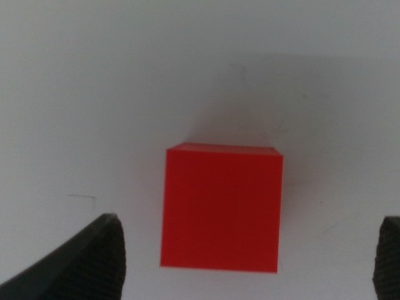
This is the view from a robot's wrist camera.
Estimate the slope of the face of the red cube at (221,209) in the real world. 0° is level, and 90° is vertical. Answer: 2 degrees
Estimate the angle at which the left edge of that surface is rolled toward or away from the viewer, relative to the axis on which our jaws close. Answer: 2 degrees toward
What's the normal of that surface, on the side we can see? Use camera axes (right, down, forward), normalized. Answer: x=-0.04, y=0.07, z=-1.00
